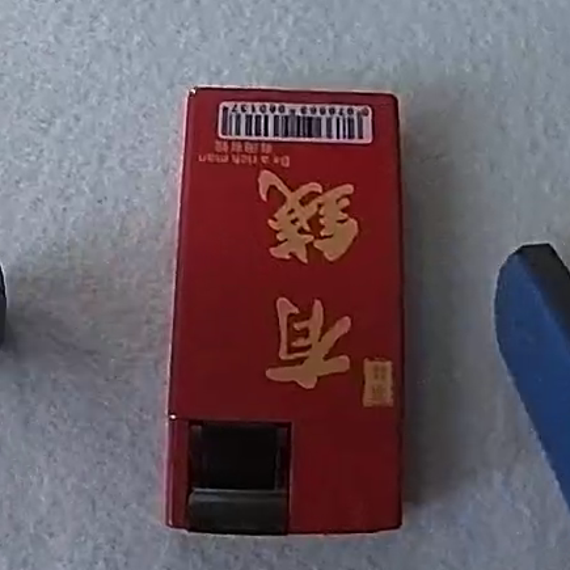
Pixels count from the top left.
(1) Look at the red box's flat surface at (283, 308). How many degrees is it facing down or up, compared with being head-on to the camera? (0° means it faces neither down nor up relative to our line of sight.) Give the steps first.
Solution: Normal (right, down, forward): [0.06, -0.16, -0.98]
Result: 8 degrees up
